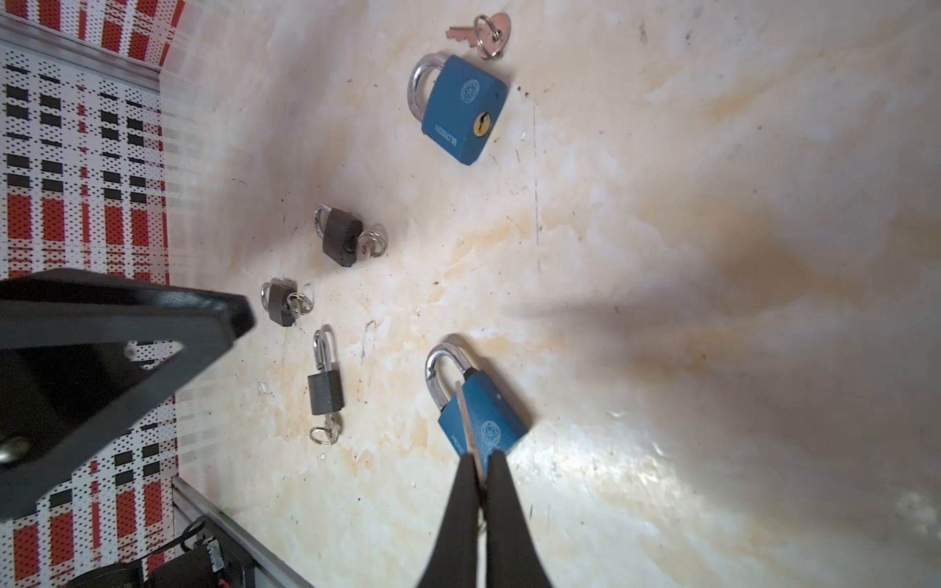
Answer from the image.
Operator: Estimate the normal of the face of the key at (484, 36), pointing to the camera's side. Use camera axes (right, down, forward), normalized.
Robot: (-0.61, -0.06, -0.79)
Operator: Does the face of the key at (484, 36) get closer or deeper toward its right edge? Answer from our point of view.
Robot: closer
